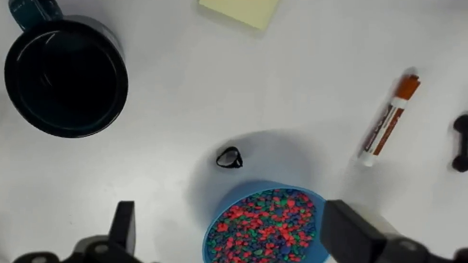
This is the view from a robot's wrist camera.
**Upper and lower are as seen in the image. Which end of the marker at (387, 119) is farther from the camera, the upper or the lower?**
The lower end

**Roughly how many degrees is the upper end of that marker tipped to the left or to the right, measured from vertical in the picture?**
30 degrees to the right

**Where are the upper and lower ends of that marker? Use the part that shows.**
(415, 70) and (362, 164)

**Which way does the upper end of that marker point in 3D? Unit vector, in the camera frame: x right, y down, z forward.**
[0.30, -0.89, -0.33]

